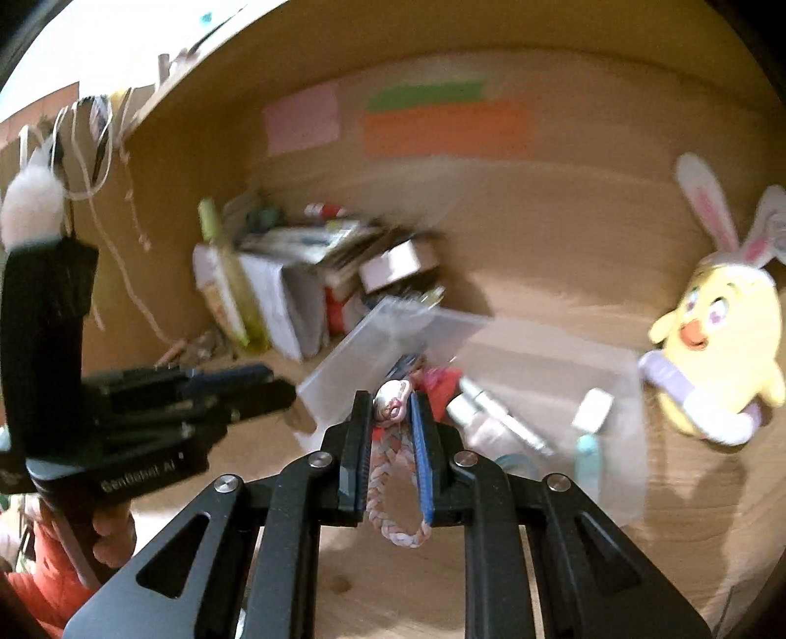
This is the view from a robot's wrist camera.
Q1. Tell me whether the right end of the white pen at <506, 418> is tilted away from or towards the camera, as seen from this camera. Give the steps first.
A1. Ends: right <552, 455>; left <459, 380>
Axis, left to right (right, down, forward): x=0.55, y=0.42, z=-0.72
Result: Towards.

